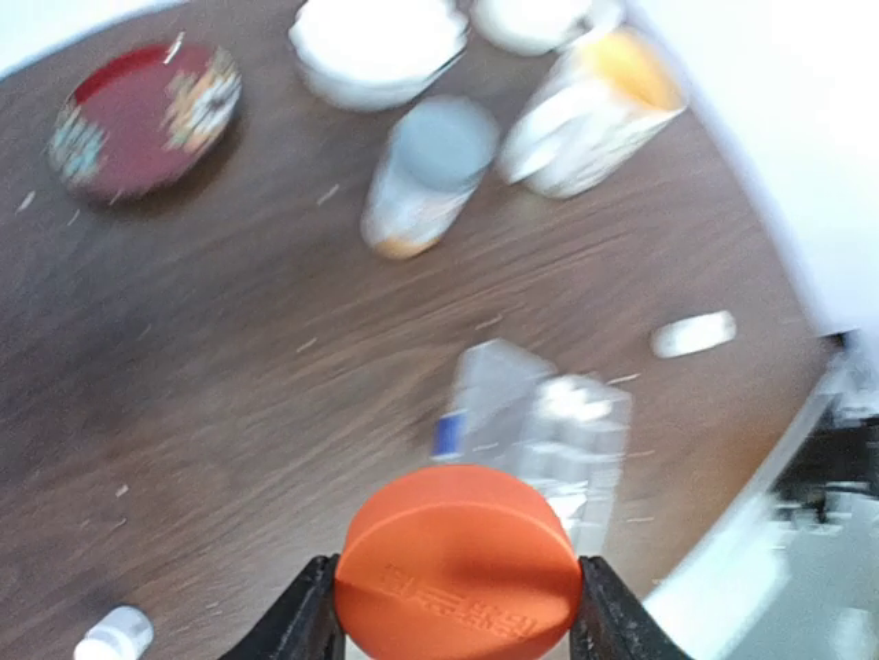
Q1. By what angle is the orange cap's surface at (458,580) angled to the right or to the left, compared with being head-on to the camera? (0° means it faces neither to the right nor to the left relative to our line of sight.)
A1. 2 deg left

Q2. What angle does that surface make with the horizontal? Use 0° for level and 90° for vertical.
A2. 27 deg

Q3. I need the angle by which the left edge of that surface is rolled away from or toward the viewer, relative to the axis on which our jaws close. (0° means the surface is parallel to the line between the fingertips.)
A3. 2 deg away

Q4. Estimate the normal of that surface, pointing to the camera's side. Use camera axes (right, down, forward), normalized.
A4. x=-0.07, y=0.07, z=-1.00

